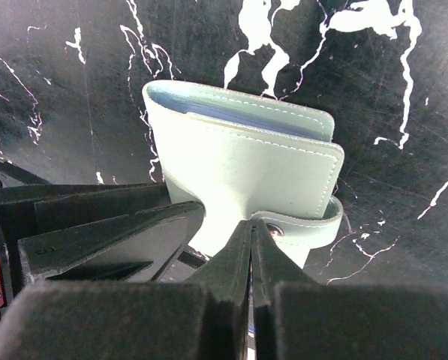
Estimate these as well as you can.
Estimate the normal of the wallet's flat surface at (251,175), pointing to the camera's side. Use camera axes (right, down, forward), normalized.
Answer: (-0.37, 0.68, -0.63)
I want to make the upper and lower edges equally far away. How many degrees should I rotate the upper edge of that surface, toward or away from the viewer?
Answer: Turn it 45° away from the viewer
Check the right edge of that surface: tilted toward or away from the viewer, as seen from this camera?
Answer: Toward the viewer
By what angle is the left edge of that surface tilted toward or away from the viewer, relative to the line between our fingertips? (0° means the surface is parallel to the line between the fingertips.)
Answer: 19° away from the viewer
